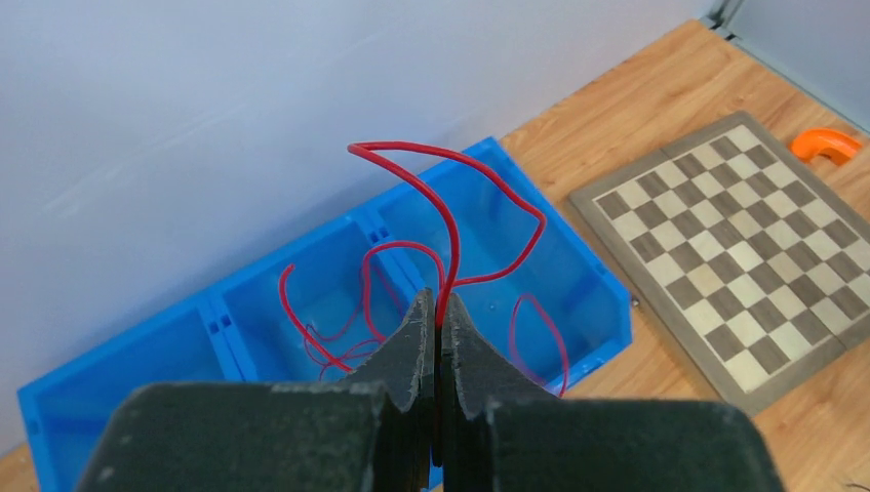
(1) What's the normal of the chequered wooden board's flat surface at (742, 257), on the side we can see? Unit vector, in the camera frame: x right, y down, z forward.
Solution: (-0.02, -0.44, -0.90)
